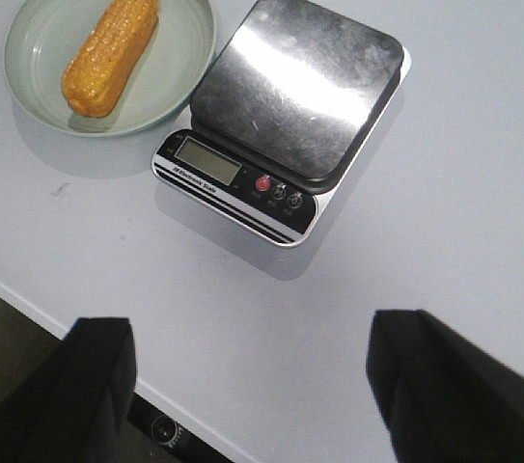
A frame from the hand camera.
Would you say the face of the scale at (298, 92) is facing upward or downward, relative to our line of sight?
Up
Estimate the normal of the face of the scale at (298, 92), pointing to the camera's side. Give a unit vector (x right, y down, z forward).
(-0.06, -0.28, -0.96)
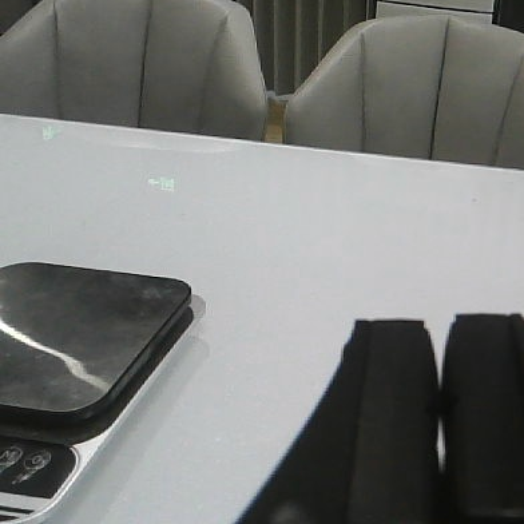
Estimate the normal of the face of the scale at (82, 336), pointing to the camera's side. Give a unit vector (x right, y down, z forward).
(-0.01, -0.89, -0.46)
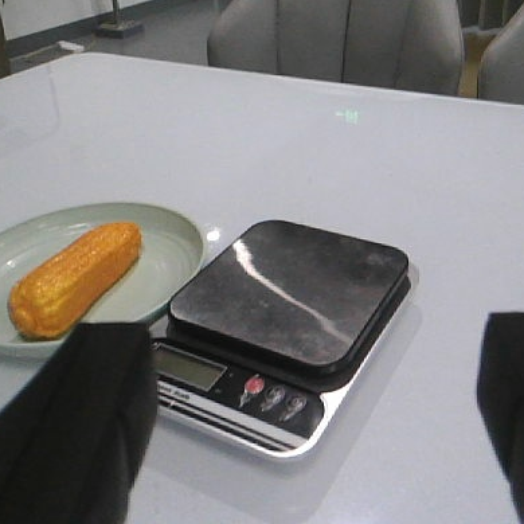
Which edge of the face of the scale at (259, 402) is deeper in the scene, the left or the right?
Left
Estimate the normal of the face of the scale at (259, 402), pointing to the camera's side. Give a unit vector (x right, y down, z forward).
(-0.16, -0.77, -0.61)
